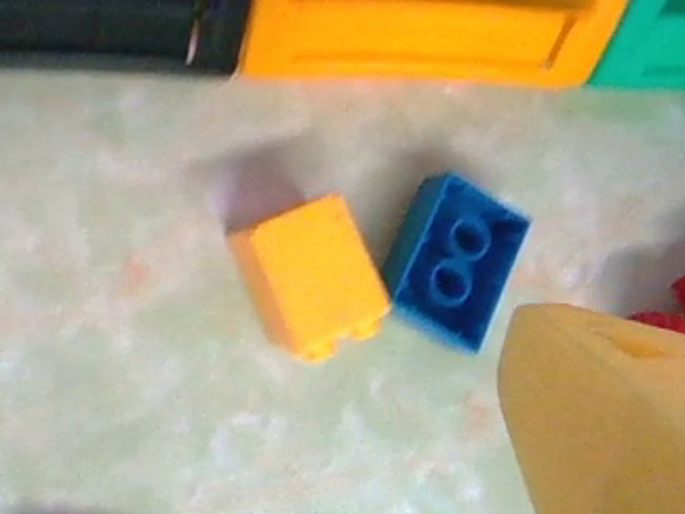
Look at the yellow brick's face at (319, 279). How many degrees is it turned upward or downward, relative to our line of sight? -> 1 deg upward
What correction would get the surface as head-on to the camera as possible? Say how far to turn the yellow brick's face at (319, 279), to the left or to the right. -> turn it 19 deg to the left
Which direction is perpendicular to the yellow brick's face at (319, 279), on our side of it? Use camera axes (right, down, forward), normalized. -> (0.34, -0.04, -0.94)
